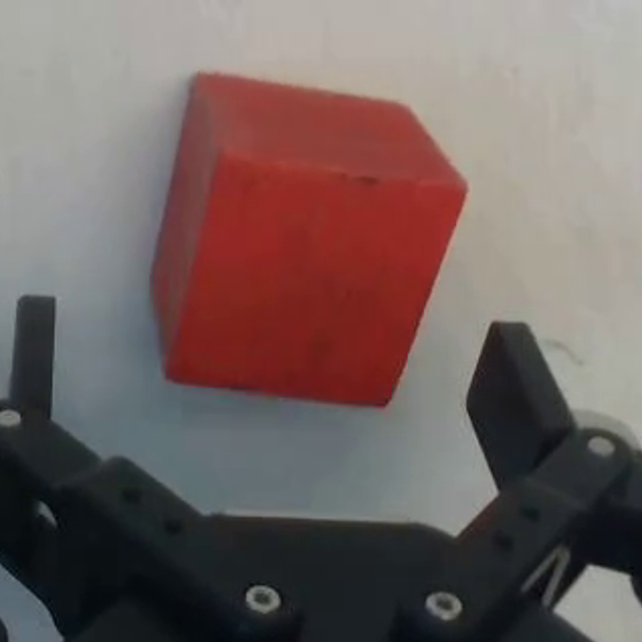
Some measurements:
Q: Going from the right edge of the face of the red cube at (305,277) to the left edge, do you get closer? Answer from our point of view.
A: Yes.
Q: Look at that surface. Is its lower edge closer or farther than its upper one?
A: Farther.
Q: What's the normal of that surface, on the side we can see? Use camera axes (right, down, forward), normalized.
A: [0.20, 0.51, -0.83]
